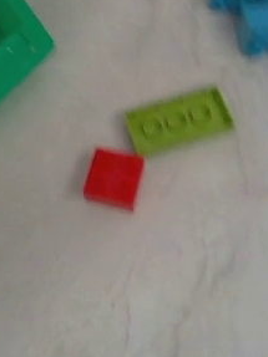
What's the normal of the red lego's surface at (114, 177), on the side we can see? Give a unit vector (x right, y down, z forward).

[0.03, -0.28, -0.96]

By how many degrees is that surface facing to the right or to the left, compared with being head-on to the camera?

0 degrees

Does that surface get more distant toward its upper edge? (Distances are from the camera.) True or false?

true

